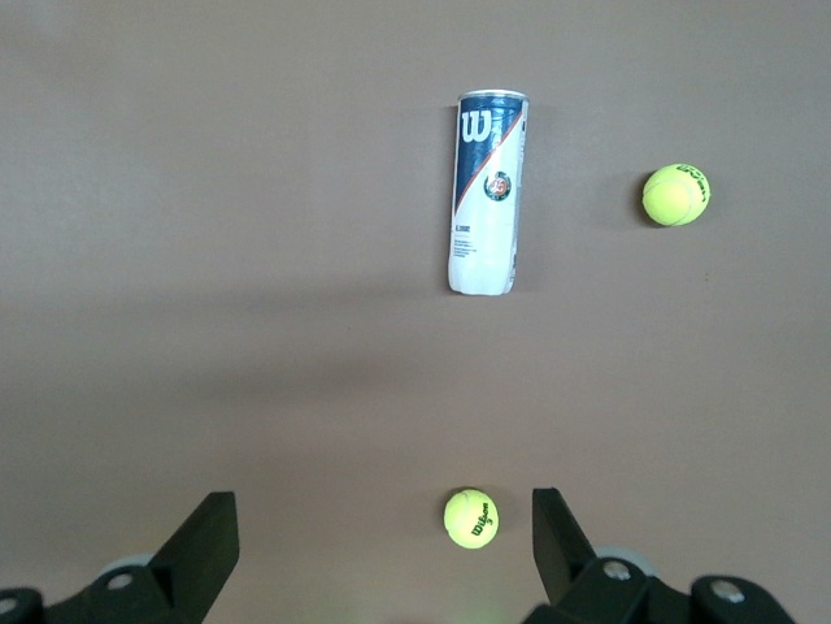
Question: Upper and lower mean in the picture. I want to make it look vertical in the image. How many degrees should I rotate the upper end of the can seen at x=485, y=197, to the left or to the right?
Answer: turn it left by 5 deg

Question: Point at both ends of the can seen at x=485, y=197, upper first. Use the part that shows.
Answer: x=494, y=90 and x=477, y=295

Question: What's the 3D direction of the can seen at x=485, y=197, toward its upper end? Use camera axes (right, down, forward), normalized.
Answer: (0.05, -0.98, -0.20)

